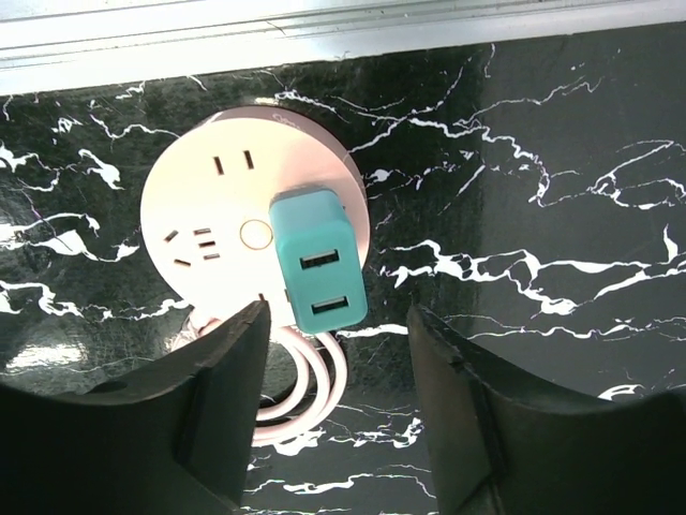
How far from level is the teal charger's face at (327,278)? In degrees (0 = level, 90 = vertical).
5 deg.
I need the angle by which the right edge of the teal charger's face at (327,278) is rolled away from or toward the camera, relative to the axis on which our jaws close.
Away by 5 deg.
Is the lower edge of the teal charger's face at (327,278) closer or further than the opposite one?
Further.
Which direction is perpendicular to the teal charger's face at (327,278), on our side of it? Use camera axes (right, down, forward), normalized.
x=0.09, y=0.41, z=-0.91
